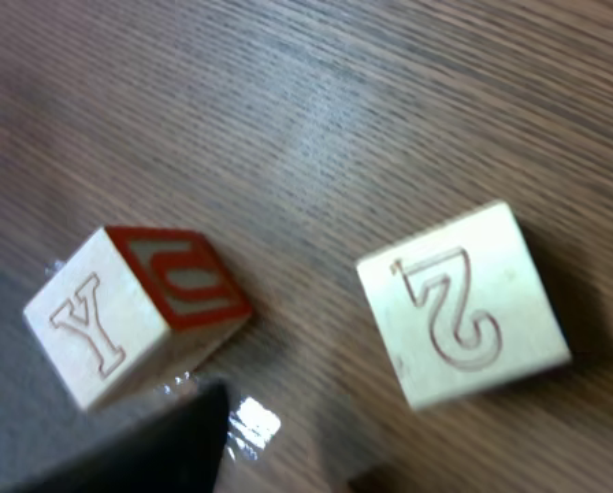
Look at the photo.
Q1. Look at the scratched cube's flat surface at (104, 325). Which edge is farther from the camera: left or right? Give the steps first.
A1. Normal (right, down, forward): [-0.49, -0.02, -0.87]
Result: the left edge

